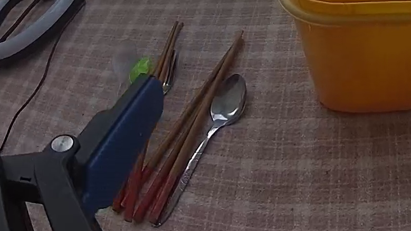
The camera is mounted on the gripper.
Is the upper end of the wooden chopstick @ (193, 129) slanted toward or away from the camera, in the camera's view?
away from the camera
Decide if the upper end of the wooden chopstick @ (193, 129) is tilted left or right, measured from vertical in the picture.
right
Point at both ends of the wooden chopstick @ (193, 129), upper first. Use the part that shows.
(242, 31) and (147, 226)
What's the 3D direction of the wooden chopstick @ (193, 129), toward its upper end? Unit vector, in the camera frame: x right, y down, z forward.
(0.43, -0.86, 0.27)
